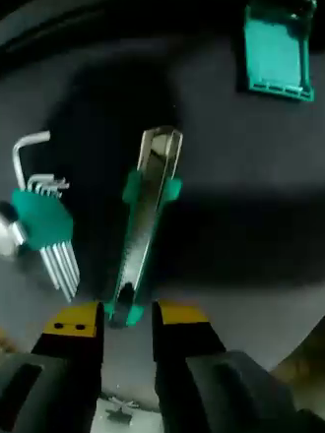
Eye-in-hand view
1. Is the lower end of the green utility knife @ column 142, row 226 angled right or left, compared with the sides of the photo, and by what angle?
13° left.
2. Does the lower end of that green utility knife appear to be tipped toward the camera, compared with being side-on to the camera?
No.
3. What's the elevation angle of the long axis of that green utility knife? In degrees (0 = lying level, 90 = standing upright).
4°.
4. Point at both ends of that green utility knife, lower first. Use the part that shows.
column 118, row 326 and column 163, row 125
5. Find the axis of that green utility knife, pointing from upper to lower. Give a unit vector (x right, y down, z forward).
[-0.23, 0.89, 0.39]
